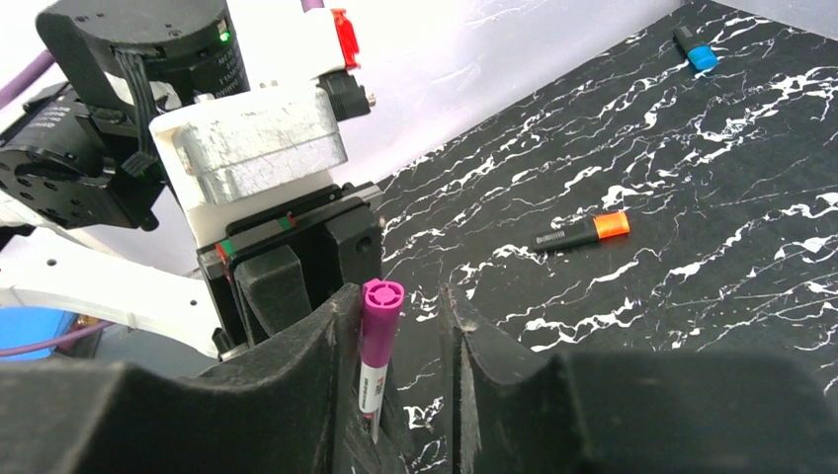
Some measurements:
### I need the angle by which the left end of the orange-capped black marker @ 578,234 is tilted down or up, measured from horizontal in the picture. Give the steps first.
Ends: left 532,246; right 627,220
Result: 15 degrees down

